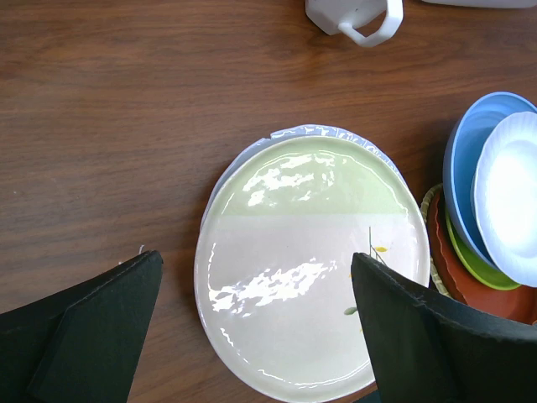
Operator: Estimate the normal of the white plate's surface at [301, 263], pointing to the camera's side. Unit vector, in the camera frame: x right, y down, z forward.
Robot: x=0.37, y=-0.07, z=-0.93
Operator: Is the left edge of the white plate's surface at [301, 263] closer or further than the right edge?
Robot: Closer
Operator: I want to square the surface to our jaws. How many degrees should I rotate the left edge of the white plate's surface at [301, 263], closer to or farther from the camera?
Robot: Turn it farther from the camera by 21 degrees
